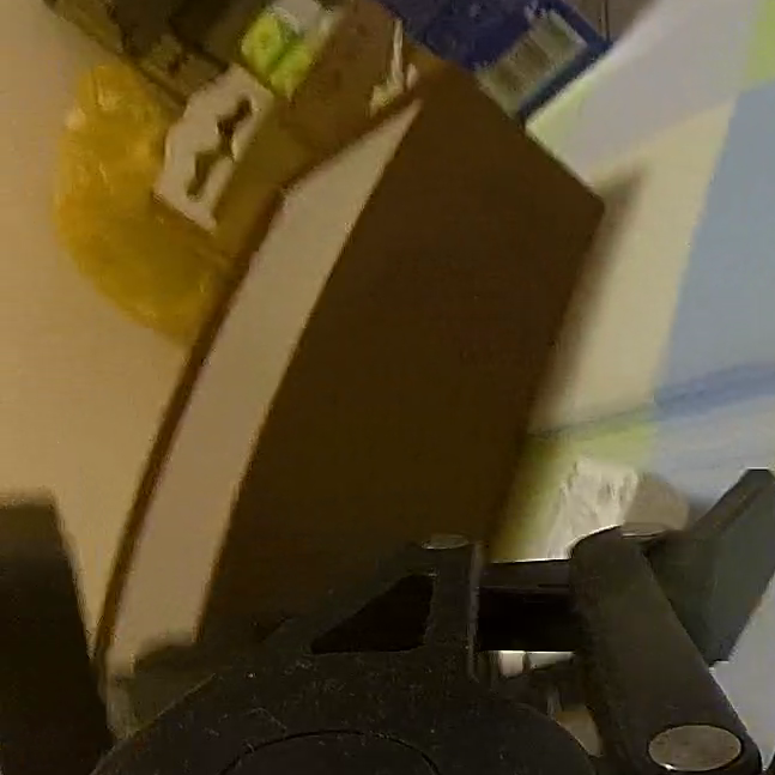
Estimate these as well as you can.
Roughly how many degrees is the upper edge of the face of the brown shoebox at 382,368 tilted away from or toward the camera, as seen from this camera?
6° away
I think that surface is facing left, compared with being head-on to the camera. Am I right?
no
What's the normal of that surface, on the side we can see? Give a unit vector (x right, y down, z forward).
[0.45, -0.08, -0.89]
